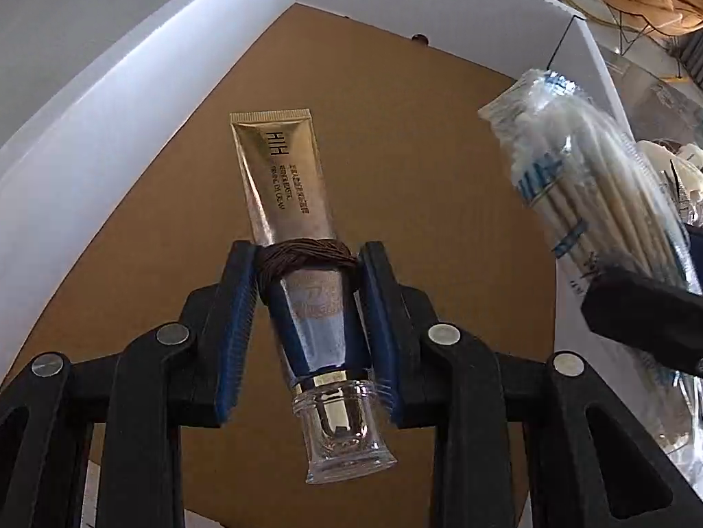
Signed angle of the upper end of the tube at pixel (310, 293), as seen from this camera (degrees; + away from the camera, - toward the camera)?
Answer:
28
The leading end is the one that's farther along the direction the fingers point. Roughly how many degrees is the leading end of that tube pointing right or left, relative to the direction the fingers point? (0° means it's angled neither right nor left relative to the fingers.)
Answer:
11 degrees left.
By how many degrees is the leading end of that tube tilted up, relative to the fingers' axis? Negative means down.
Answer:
32
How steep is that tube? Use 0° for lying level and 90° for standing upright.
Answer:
1 degree.
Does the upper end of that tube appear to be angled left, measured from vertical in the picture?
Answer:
Yes.
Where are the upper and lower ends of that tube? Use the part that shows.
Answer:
(273, 105) and (350, 478)
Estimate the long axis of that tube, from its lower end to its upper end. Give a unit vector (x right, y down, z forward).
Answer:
(-0.24, -0.88, 0.42)
